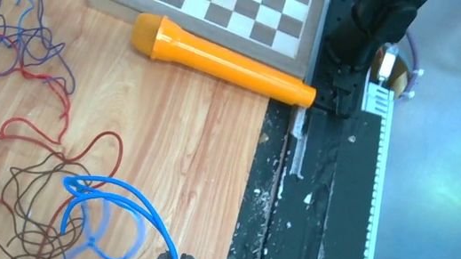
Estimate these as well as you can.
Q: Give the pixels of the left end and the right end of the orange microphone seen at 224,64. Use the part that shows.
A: 134,27 and 313,100
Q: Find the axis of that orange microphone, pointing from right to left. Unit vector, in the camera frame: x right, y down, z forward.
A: [-0.91, -0.35, -0.24]
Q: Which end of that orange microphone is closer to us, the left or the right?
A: The left end
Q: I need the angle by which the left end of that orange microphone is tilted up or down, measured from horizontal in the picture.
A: 22° up
